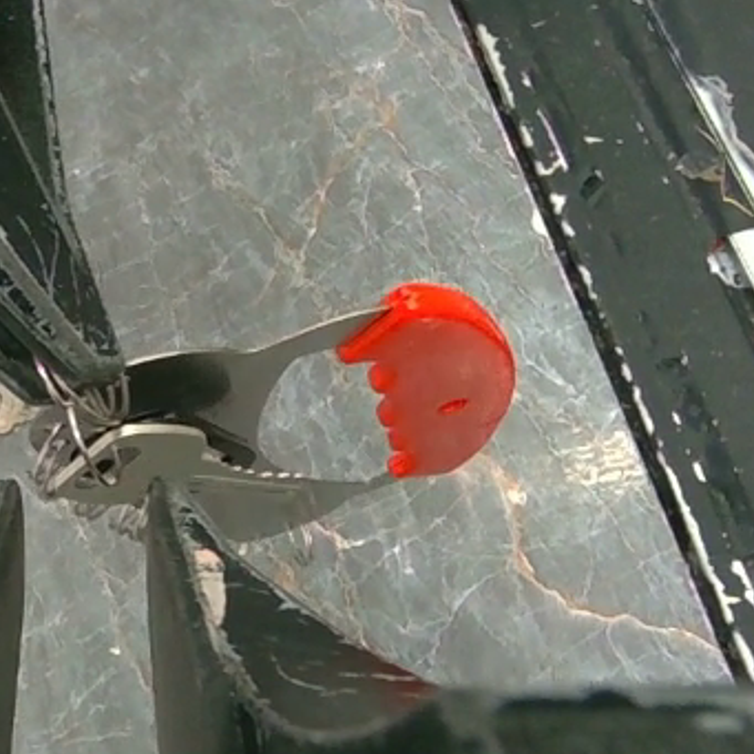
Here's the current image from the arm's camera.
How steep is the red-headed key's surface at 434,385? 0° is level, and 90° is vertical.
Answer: 83 deg
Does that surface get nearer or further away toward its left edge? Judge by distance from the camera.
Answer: Nearer
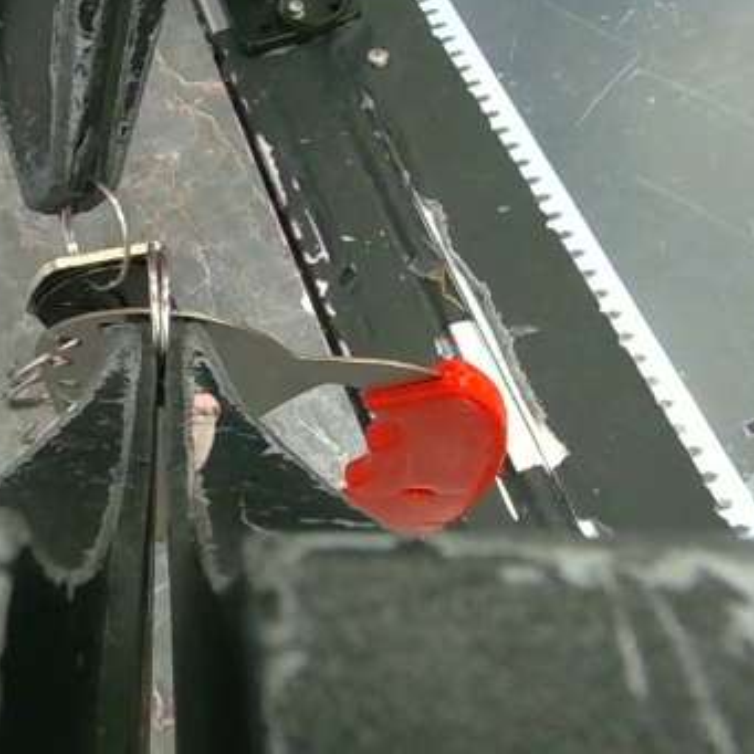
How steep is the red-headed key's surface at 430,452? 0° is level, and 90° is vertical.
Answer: 58 deg
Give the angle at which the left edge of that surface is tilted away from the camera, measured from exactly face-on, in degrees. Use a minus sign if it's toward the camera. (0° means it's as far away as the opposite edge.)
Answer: -5
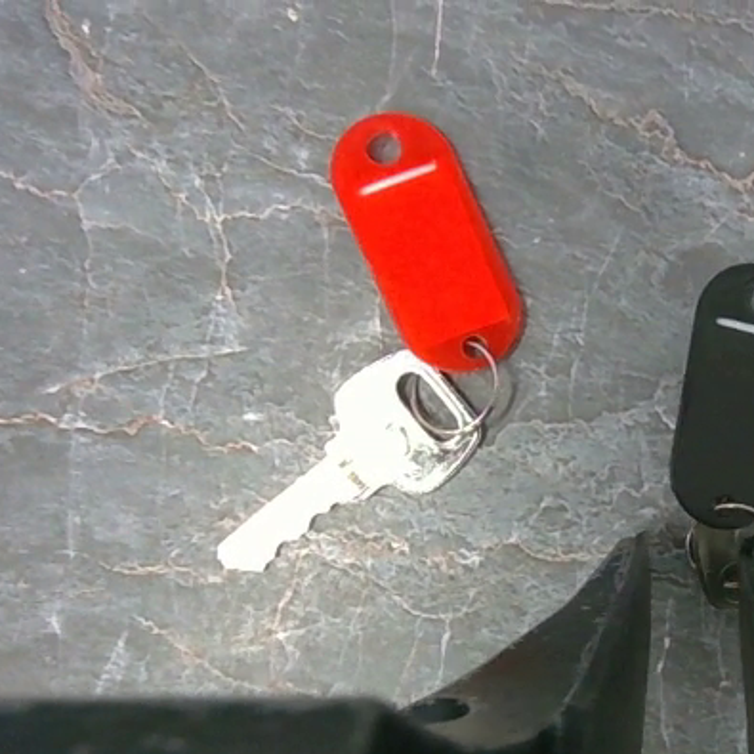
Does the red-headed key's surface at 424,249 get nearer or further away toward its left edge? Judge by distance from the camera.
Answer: Further away
